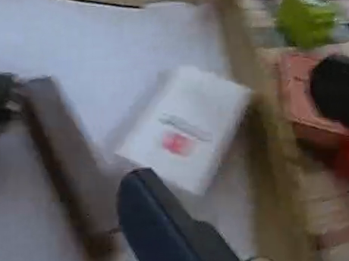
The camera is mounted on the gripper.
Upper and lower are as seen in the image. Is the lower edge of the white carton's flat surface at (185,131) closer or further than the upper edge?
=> Closer
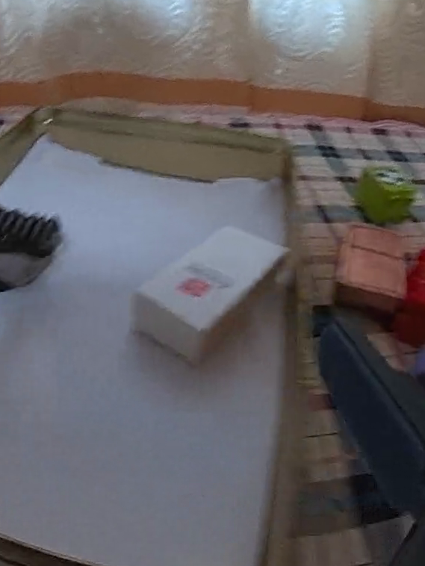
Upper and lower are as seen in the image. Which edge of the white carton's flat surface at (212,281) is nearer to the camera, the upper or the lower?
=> The lower edge
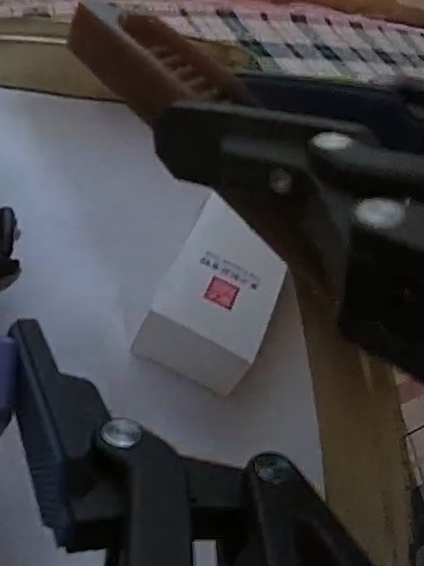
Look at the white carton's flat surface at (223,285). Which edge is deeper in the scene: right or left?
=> The right edge
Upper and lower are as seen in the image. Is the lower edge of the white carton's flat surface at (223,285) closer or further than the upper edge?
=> Closer
